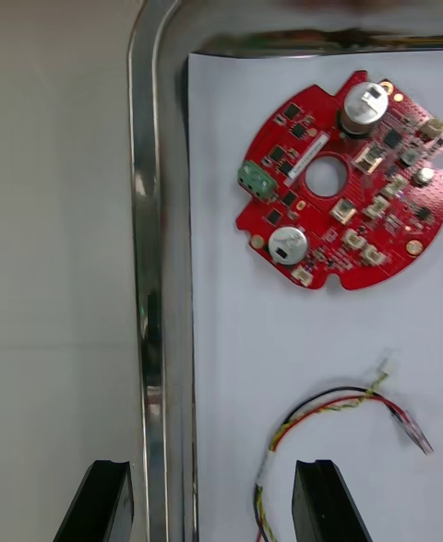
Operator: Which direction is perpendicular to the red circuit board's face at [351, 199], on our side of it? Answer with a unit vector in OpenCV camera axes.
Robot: x=-0.18, y=0.06, z=-0.98
